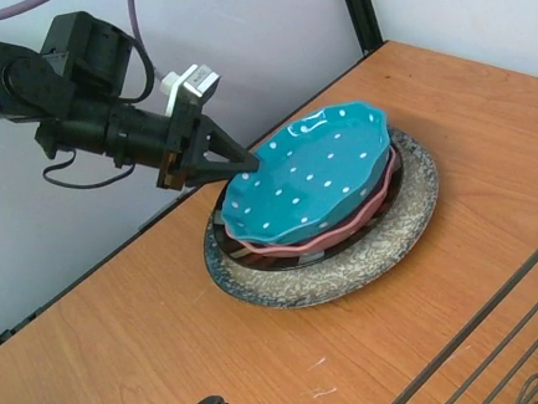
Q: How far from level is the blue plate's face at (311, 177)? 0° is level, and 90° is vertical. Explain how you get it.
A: Normal (right, down, forward): (-0.55, -0.66, -0.50)
Up: (-0.42, -0.68, -0.60)
Result: 9 degrees
